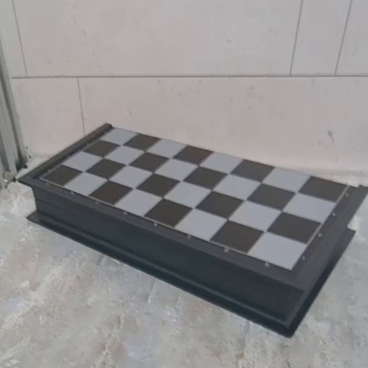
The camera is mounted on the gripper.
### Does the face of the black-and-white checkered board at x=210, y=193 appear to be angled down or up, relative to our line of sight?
up

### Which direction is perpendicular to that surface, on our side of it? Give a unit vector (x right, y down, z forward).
x=-0.01, y=-0.86, z=-0.51

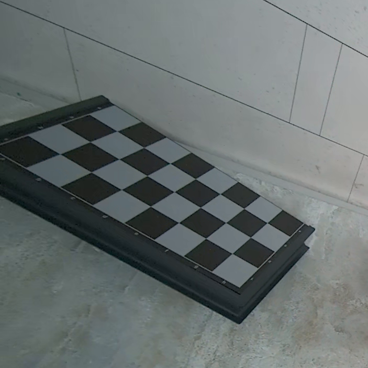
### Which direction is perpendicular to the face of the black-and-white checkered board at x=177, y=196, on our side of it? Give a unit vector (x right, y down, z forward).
x=0.02, y=-0.70, z=-0.71

